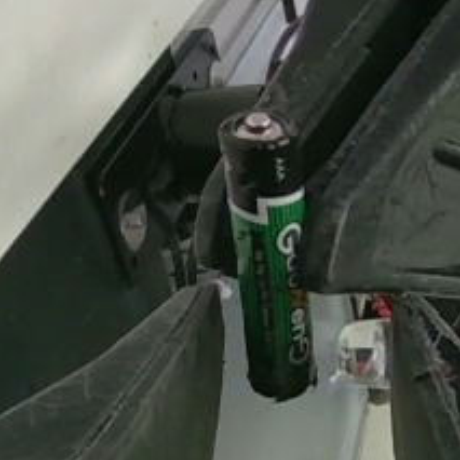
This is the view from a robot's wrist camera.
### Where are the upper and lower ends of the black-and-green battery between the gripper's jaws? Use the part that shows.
(259,110) and (284,400)

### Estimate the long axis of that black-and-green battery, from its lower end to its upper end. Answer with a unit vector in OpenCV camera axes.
[-0.09, -0.89, -0.45]

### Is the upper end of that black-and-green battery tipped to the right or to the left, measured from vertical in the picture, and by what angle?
to the left by 5 degrees

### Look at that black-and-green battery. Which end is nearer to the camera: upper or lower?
the upper end

